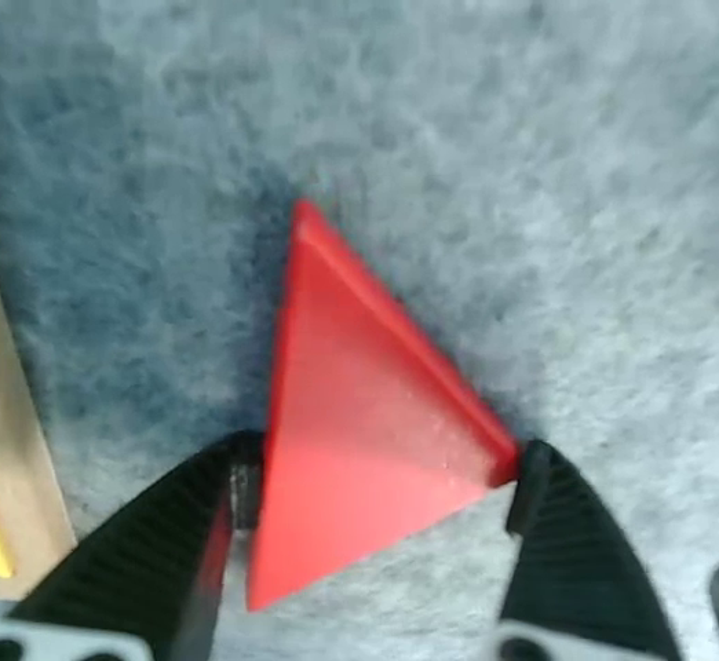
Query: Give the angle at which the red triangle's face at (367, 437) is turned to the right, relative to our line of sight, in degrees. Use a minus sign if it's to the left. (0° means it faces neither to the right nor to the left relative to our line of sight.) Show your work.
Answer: Normal (right, down, forward): (0.14, 0.54, -0.83)
Result: 11
